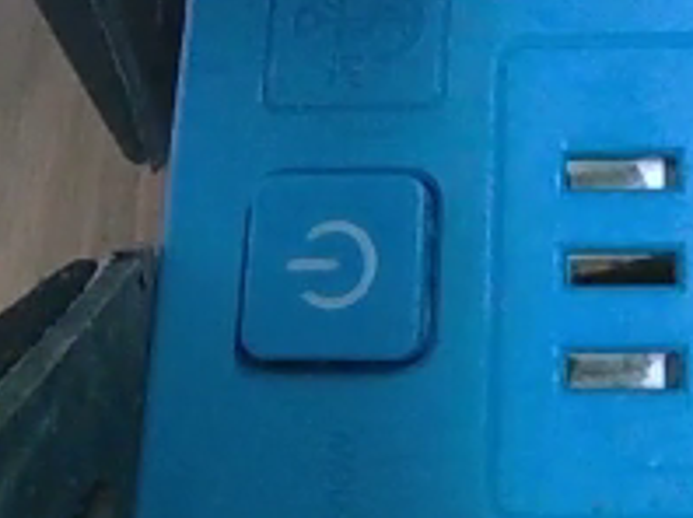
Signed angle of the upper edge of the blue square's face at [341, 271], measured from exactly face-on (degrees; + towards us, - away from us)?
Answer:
-13
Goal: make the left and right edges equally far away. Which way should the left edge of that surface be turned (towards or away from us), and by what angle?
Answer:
Turn it 14° towards us
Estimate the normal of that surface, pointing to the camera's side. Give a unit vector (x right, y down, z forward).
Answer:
[-0.23, -0.22, -0.95]
